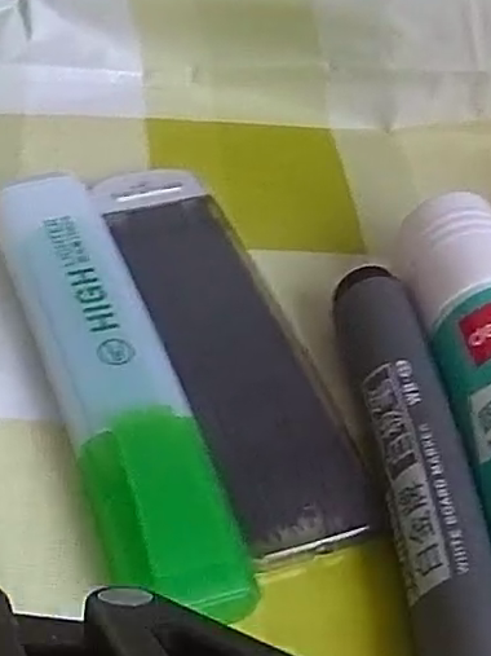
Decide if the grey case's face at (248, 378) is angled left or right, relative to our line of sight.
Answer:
right
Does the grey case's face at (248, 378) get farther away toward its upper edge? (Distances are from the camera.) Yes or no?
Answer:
yes
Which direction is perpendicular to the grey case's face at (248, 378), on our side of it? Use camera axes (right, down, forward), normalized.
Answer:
[0.22, -0.69, -0.69]
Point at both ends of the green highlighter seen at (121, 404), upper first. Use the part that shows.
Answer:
(24, 176) and (203, 636)
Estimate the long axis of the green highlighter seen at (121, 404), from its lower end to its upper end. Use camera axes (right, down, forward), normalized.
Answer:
[-0.40, -0.69, 0.60]
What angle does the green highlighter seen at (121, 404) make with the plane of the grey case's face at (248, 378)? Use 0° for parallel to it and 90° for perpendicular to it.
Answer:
1°
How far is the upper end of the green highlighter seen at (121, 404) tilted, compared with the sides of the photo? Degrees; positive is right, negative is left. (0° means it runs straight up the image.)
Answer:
-21
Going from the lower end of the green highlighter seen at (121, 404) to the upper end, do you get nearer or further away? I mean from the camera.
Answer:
further away
